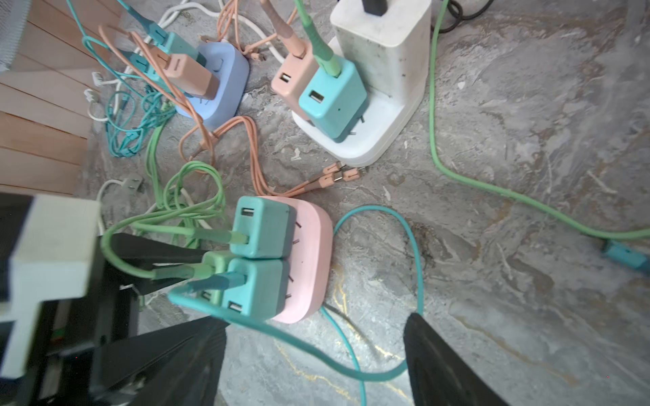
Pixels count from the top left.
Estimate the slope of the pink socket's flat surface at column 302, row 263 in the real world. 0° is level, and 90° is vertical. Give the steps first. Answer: Normal (right, down, forward): x=-0.39, y=-0.13, z=-0.91
Up: x=-0.40, y=-0.15, z=-0.90
Result: 1 degree
